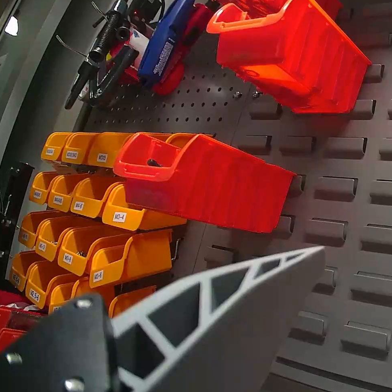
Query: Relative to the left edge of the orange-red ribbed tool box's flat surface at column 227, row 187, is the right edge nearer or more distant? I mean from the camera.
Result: More distant
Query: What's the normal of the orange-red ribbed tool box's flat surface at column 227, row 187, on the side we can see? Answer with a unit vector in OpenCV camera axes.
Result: (0.58, 0.26, -0.77)
